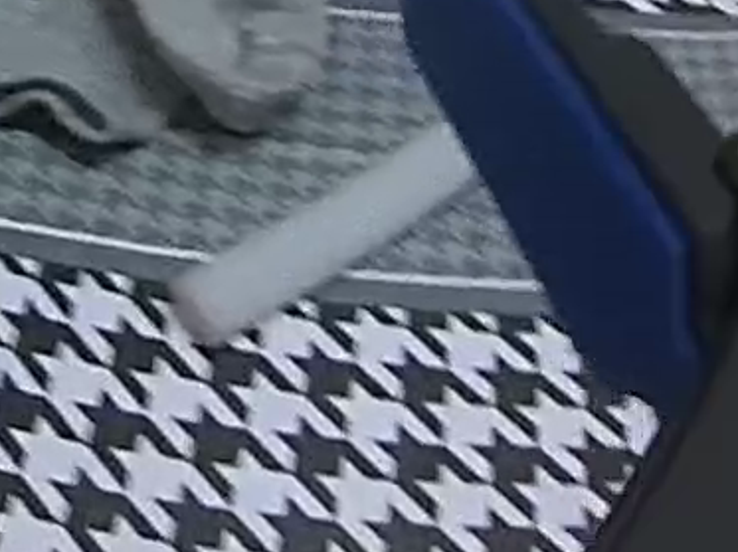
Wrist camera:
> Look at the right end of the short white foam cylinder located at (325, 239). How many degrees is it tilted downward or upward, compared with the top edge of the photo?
30° up
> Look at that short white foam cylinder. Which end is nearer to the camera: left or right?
left
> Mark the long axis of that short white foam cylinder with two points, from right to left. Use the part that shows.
(466, 151) and (178, 320)
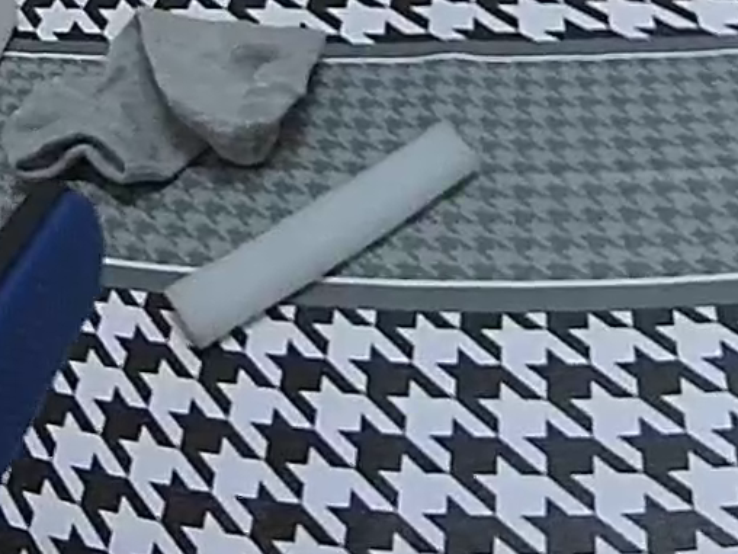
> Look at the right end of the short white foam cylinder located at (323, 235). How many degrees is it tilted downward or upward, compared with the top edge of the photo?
33° up
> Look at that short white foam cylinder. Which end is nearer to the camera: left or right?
left
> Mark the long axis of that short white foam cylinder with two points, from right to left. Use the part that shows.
(465, 140) and (180, 324)
